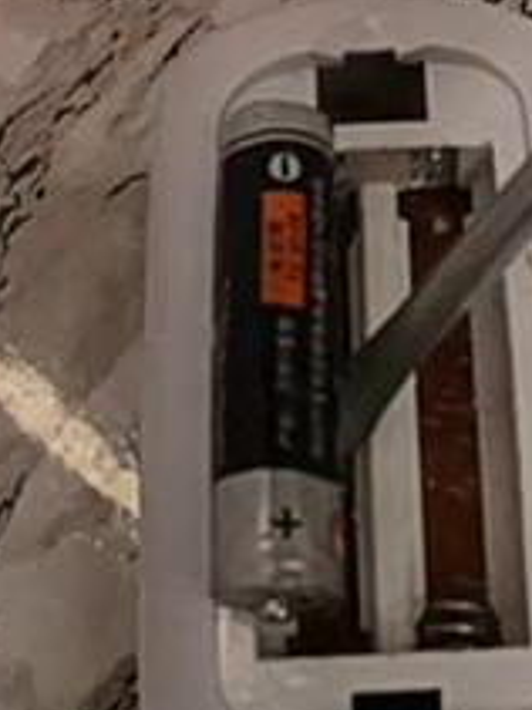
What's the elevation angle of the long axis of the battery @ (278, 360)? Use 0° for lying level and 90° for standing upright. 5°
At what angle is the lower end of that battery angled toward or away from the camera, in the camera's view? toward by 23°
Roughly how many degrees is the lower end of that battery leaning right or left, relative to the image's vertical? left by 1°
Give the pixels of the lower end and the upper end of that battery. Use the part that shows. (276, 617) and (285, 103)
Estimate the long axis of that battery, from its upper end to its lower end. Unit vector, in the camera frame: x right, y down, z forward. (-0.02, 0.92, -0.38)
